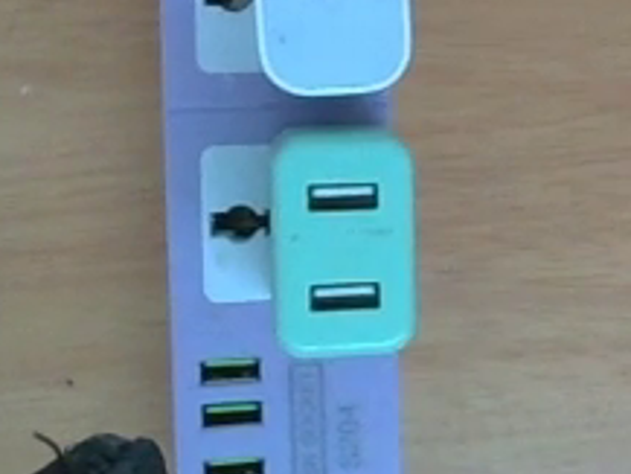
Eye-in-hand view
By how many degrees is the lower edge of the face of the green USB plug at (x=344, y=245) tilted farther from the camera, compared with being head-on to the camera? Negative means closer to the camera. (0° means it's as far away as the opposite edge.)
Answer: 7
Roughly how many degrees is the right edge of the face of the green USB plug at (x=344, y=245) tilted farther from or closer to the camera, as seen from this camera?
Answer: farther by 2°
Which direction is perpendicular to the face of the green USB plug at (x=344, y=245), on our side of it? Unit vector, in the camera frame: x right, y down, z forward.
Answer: [0.01, 0.12, -0.99]
